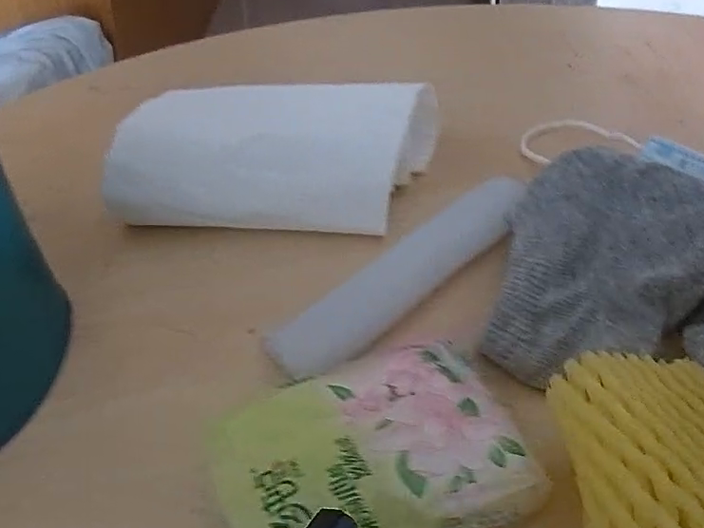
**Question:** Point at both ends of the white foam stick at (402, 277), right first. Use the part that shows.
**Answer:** (525, 186) and (284, 373)

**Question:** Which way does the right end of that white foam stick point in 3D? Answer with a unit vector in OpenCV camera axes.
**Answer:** x=0.74, y=-0.53, z=0.42

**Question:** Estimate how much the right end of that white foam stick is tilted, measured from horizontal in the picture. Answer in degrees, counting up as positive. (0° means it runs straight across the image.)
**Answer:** 38

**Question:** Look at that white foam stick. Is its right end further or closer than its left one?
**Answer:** Further.

